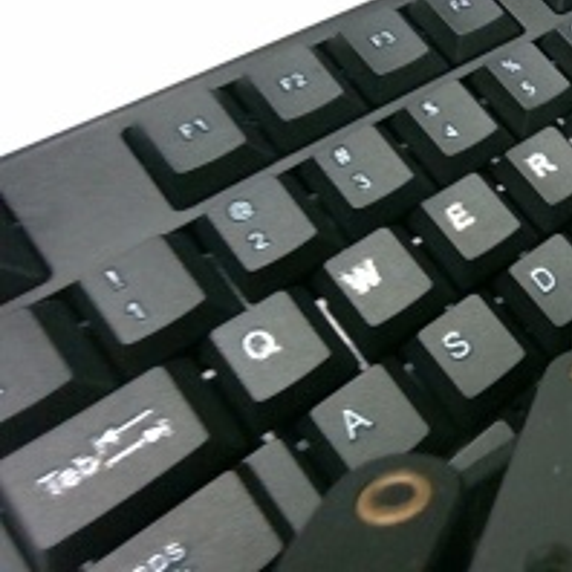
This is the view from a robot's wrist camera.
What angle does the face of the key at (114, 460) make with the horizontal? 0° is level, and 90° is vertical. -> 1 degree.
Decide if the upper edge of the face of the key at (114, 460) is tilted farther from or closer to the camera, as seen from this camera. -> Farther.
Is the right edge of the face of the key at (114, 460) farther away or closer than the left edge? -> Closer.
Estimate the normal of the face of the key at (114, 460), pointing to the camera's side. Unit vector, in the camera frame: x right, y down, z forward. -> (-0.22, -0.35, -0.91)
